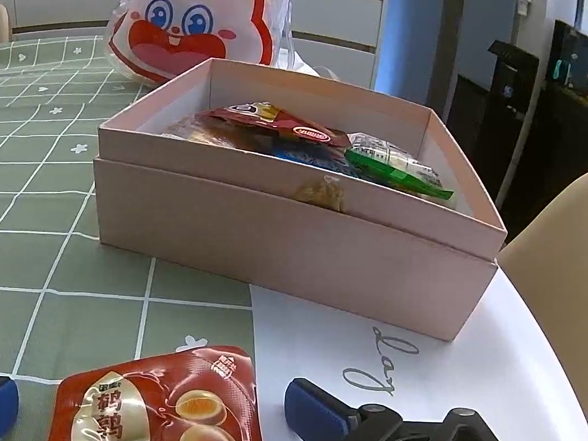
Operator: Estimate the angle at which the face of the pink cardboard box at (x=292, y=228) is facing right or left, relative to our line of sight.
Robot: left by 8 degrees
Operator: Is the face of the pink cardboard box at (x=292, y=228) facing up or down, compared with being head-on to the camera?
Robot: down
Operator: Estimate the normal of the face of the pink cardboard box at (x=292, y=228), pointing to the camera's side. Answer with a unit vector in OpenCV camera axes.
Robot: [-0.12, 0.45, -0.89]
